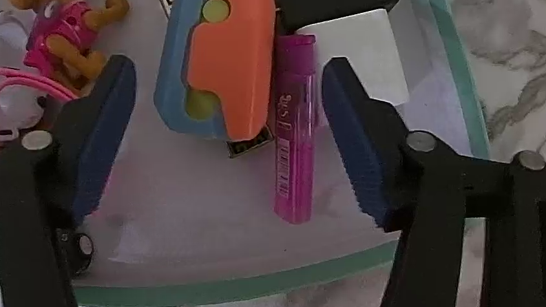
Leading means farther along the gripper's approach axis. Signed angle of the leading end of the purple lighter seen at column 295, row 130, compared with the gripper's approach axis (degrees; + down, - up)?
-67
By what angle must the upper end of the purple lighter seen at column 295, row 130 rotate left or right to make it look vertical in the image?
Turn it left by 1°.
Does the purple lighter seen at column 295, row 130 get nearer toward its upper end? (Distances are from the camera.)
Yes.
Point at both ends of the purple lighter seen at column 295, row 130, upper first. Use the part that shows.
column 294, row 35 and column 292, row 224
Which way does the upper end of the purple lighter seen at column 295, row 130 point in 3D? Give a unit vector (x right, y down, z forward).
x=-0.01, y=-0.94, z=-0.35
